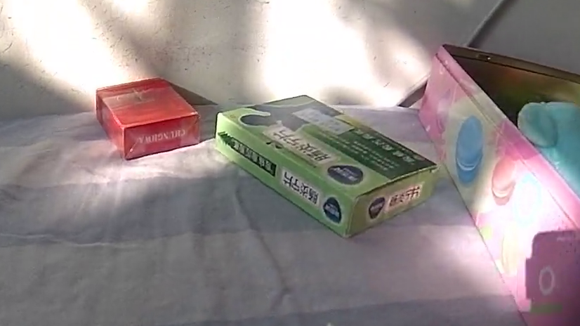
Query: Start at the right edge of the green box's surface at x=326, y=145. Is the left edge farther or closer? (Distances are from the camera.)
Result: closer
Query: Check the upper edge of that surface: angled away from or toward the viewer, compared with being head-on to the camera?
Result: away from the viewer
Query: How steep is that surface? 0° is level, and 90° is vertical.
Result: 0 deg
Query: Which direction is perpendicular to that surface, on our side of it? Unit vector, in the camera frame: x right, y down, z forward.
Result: [0.11, -0.88, -0.47]
